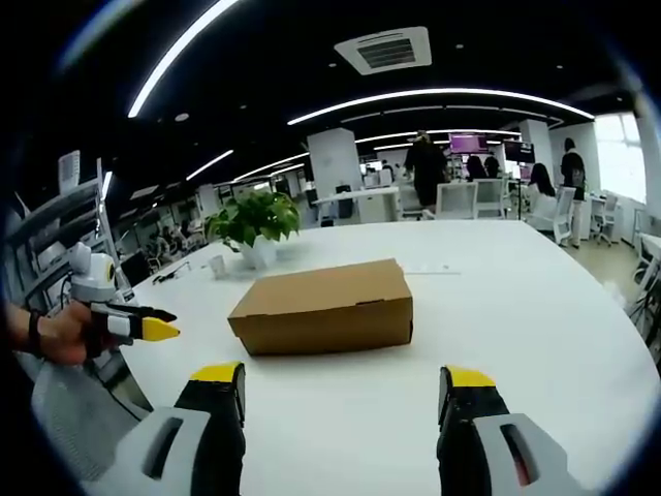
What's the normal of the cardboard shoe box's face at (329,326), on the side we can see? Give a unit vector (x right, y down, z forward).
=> [-0.09, 0.34, -0.93]
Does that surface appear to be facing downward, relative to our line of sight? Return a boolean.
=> true
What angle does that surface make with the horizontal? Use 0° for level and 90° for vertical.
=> 88 deg
